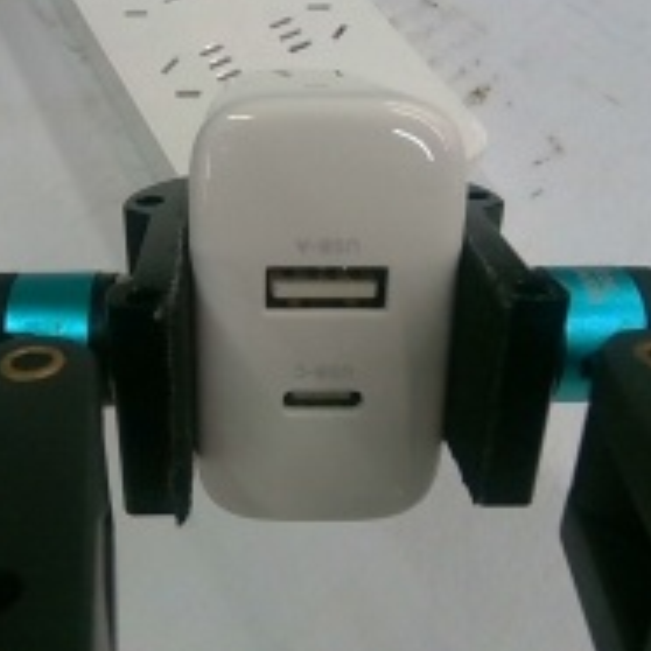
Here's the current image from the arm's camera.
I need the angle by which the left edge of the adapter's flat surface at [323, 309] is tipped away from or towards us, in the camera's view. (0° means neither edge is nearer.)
5 degrees towards us
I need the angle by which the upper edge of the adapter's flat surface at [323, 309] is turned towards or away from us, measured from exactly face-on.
18 degrees towards us
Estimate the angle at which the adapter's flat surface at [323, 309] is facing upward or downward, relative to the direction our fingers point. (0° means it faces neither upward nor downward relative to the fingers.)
2 degrees upward
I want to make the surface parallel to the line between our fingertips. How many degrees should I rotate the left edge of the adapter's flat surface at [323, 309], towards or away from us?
turn it 1 degree towards us
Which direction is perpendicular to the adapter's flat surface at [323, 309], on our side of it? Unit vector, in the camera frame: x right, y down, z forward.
(0.09, 0.32, -0.94)
